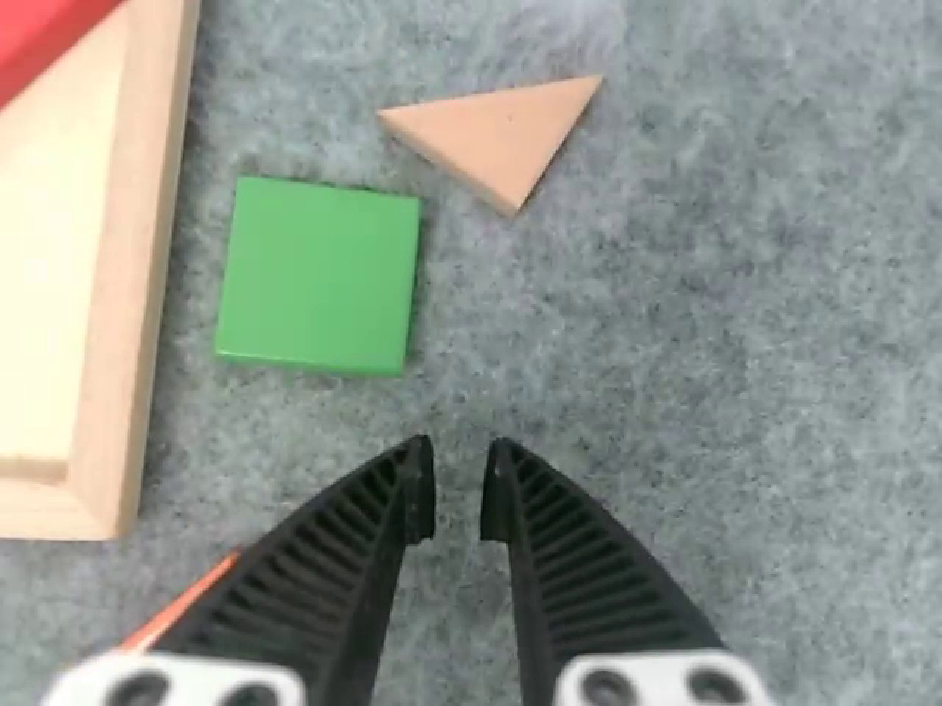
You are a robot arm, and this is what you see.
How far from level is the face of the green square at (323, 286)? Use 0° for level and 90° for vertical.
1°
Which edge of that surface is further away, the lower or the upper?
Upper
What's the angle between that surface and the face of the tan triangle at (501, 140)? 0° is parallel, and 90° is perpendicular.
1°
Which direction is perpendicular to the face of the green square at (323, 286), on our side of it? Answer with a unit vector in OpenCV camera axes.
[0.10, -0.10, -0.99]
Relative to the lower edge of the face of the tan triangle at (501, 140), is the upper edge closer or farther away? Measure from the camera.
Farther away
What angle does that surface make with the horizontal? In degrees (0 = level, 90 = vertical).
0°
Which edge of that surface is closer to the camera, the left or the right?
Left
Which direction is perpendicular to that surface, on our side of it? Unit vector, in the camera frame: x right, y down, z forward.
[0.10, -0.08, -0.99]
